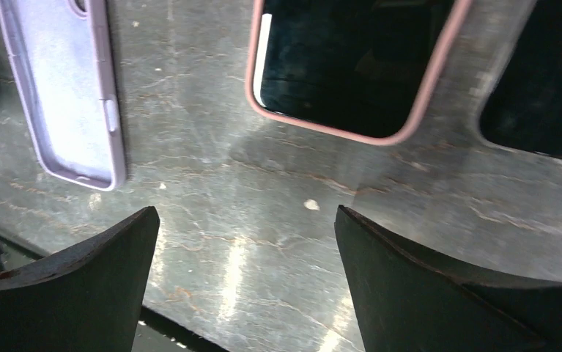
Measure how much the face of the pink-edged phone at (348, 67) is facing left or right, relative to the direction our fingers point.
25 degrees left

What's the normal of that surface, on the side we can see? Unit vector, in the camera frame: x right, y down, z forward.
x=-0.29, y=0.37, z=-0.88

